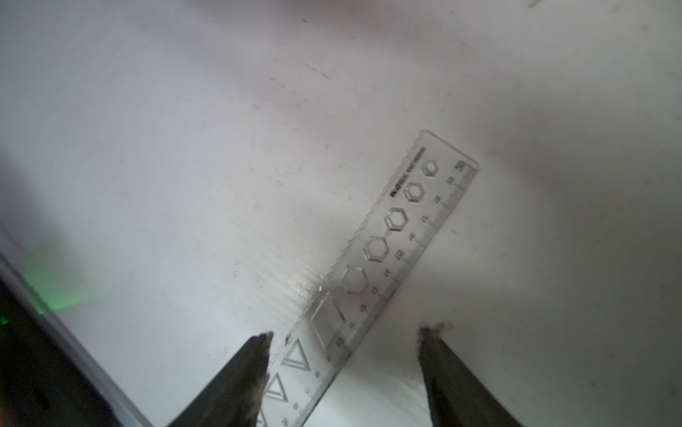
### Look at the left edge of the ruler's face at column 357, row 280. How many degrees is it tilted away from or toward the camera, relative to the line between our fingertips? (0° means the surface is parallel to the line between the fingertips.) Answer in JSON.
{"direction": "away", "degrees": 11}

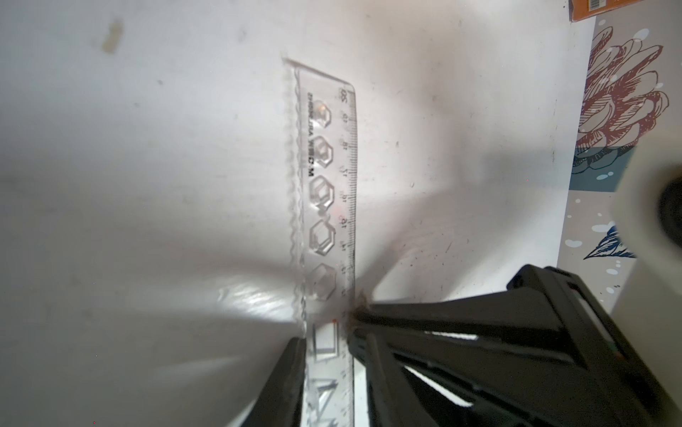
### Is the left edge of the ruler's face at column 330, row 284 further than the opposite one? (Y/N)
N

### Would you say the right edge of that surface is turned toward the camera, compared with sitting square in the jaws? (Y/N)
N

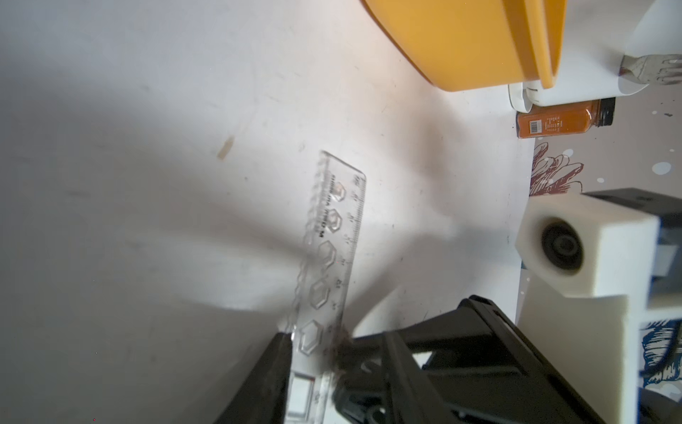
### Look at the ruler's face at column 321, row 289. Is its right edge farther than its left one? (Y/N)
Y

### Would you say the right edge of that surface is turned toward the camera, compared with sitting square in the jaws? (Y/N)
N

